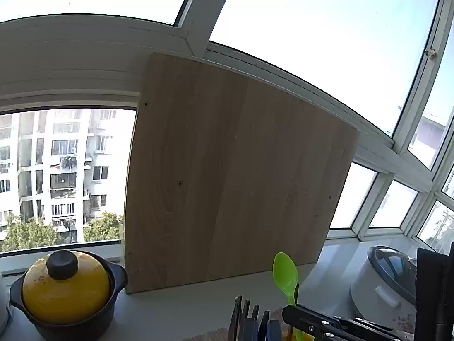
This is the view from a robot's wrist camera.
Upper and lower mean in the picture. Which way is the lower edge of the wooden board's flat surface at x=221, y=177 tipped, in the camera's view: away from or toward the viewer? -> Away
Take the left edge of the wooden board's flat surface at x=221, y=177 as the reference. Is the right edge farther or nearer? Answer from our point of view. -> Farther
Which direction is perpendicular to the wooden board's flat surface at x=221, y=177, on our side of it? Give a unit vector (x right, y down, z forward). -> [0.50, 0.23, -0.84]
